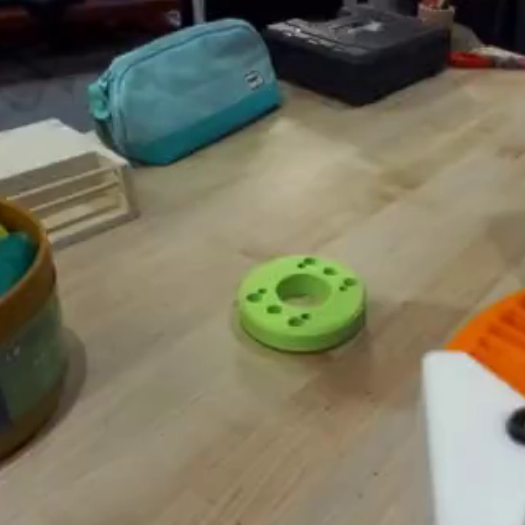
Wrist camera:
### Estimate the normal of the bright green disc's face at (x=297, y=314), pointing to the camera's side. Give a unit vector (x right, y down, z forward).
[-0.04, -0.80, -0.59]

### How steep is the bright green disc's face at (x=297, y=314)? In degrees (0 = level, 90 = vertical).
1°

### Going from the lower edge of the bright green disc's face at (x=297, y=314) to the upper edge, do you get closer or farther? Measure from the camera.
farther

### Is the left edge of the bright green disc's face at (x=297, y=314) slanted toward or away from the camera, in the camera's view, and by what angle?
1° away

